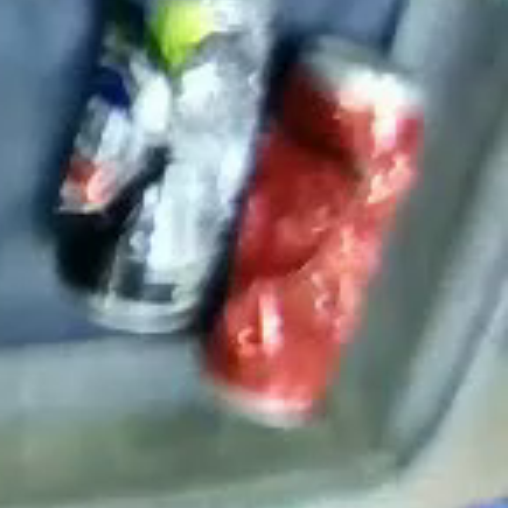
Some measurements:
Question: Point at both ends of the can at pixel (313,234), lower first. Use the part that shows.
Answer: (251,415) and (363,48)

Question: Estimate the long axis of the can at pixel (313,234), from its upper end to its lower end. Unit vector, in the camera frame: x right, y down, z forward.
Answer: (-0.29, 0.91, 0.31)

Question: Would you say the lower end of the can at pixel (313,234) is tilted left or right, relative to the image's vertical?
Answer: Left.

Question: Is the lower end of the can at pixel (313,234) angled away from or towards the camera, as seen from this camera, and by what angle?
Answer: 17° away.

